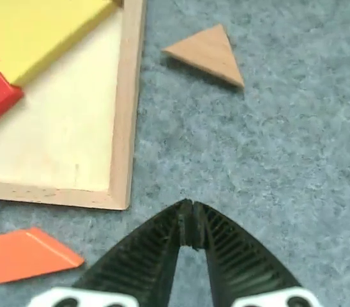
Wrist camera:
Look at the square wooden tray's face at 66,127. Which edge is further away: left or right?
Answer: left
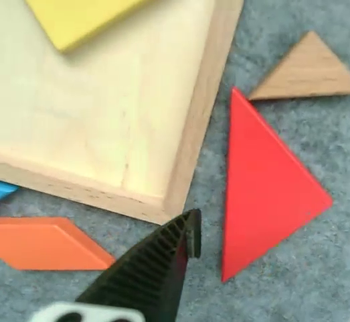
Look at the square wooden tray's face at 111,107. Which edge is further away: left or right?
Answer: left
